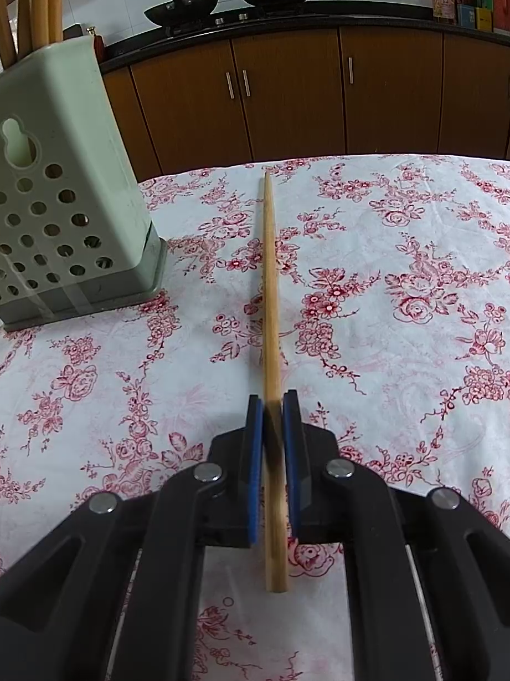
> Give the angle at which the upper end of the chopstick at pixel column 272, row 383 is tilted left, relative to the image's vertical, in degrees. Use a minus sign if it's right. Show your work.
Ends: upper column 267, row 171; lower column 277, row 592
Result: 1
